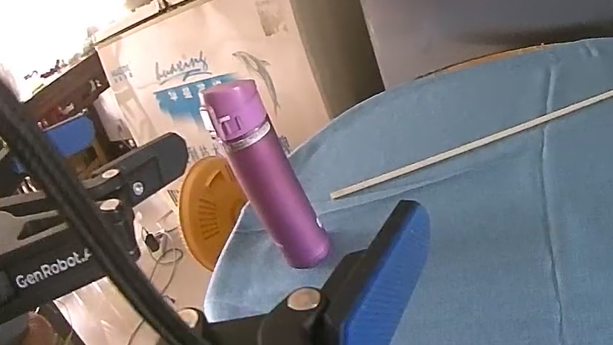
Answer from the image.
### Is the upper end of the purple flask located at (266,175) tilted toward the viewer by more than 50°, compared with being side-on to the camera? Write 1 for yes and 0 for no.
0

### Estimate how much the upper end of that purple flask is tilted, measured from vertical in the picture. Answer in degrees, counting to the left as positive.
26

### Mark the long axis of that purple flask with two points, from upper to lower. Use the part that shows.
(224,80) and (317,265)

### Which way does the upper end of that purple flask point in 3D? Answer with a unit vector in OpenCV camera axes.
[-0.38, -0.80, -0.46]

